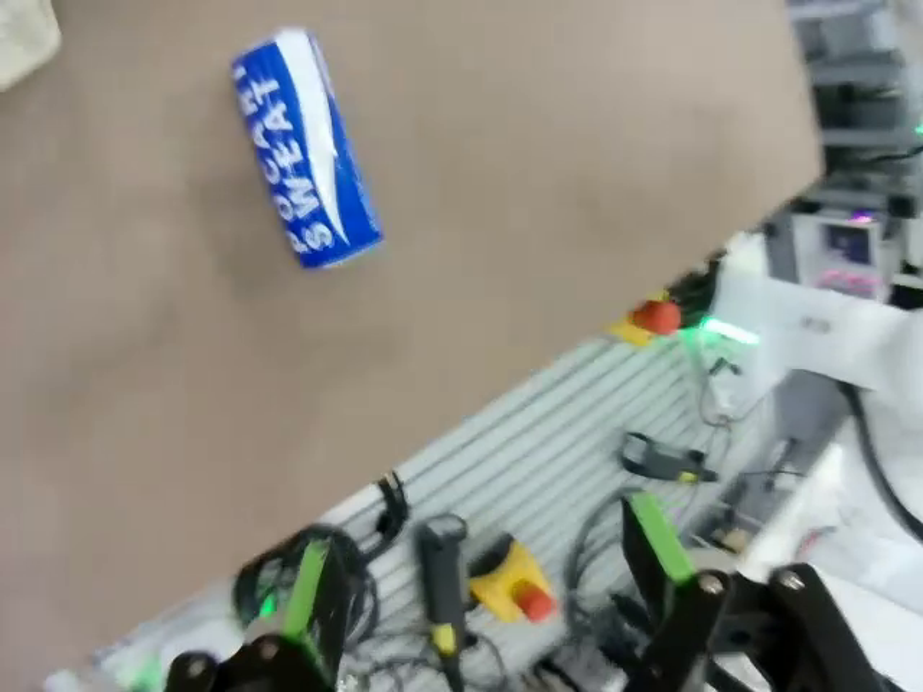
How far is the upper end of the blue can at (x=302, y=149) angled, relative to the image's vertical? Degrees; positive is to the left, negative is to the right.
18

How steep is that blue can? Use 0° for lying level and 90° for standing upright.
2°

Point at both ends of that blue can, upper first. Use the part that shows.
(x=266, y=35) and (x=341, y=262)

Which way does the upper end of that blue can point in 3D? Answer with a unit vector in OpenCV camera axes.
x=-0.28, y=-0.89, z=-0.35

